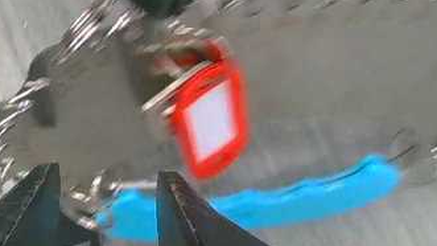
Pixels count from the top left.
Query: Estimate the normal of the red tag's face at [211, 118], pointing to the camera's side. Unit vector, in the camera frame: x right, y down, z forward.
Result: (0.52, 0.51, -0.69)
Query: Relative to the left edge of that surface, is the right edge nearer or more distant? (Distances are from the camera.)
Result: more distant
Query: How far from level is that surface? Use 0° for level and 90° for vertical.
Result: 55°
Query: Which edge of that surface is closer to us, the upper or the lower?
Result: upper
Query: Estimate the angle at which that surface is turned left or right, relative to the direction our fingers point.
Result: 23° right
